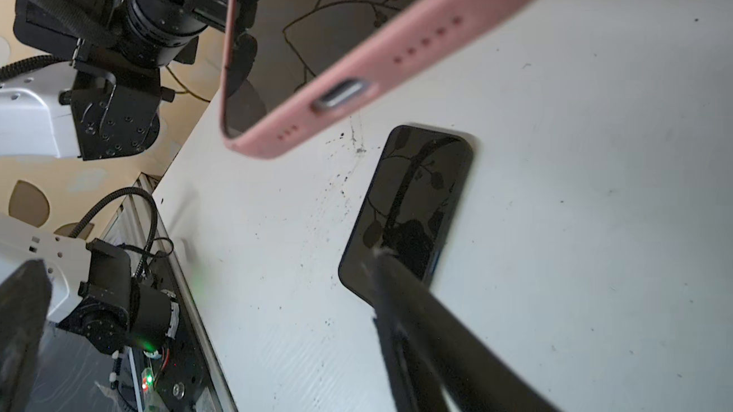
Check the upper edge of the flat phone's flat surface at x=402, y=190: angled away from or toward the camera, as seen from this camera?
away

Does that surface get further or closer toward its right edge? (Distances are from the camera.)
closer

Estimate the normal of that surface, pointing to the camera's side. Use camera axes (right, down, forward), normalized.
(-0.46, -0.28, -0.84)

